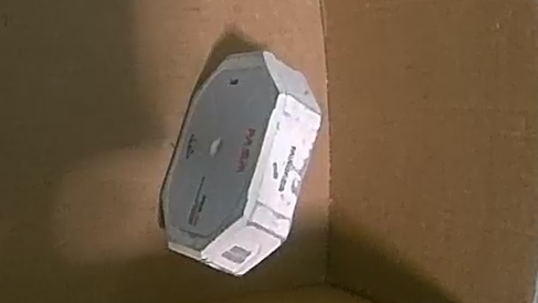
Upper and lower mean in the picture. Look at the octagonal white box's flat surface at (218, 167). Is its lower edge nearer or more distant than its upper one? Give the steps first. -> Normal (right, down, forward): [-0.72, -0.35, -0.60]
Result: Nearer
